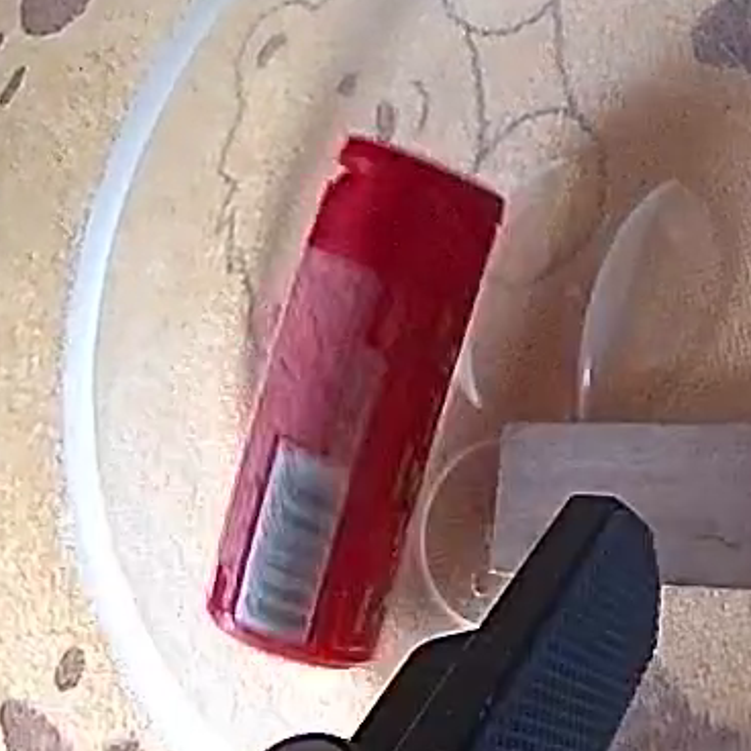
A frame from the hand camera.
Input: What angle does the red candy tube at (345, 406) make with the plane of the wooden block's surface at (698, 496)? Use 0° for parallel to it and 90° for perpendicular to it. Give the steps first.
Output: Ends: upper (423, 159); lower (284, 657)
Axis, lower to upper (right, down, forward): [0.31, -0.95, -0.10]
Other normal: [-0.58, -0.26, -0.78]
Result: 8°
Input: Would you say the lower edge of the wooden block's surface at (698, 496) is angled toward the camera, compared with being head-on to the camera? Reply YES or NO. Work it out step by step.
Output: Normal (right, down, forward): [-0.58, -0.26, -0.78]
Result: YES
